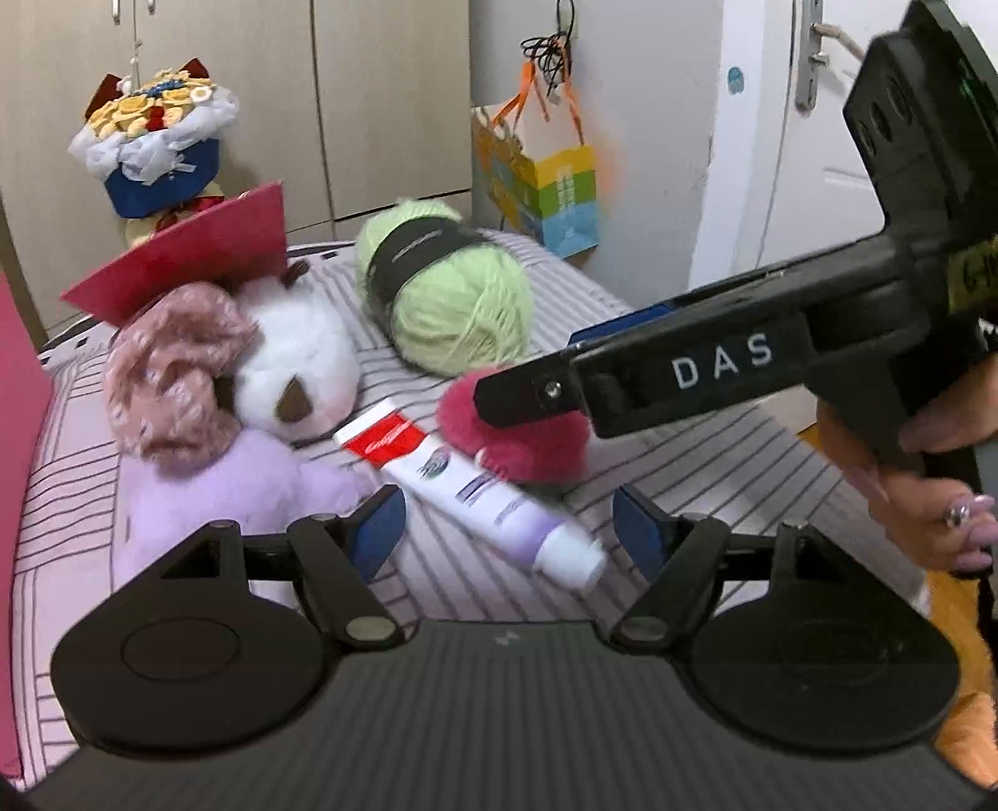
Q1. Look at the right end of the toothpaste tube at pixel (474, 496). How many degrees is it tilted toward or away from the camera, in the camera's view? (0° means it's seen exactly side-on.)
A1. Toward by 39 deg.

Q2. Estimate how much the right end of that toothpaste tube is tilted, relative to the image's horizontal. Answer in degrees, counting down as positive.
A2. 33

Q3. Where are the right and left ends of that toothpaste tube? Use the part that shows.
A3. (601, 574) and (351, 410)

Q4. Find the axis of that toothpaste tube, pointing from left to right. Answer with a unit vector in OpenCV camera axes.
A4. x=0.72, y=0.34, z=-0.61

